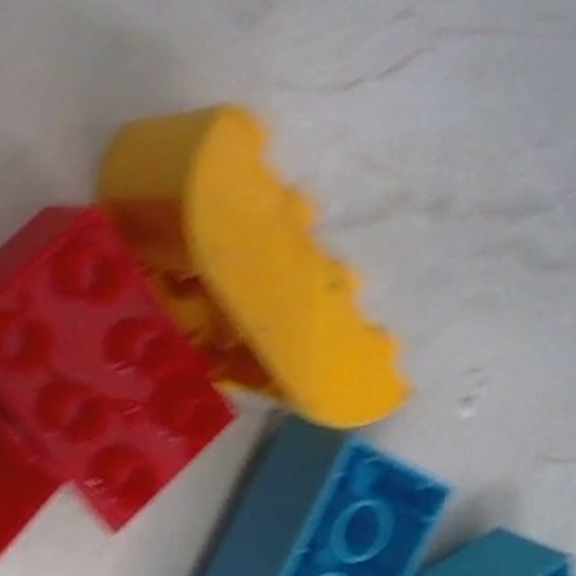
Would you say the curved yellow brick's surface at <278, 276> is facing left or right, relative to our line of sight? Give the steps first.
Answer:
Normal (right, down, forward): x=0.62, y=0.09, z=-0.78
Result: right
